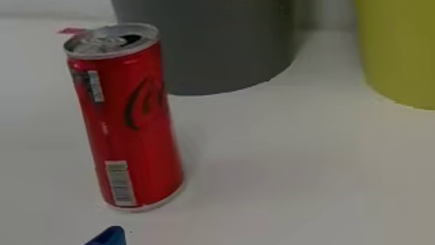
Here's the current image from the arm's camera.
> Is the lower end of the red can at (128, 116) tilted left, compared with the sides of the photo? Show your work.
Ends: lower (146, 207); upper (111, 25)
Result: no
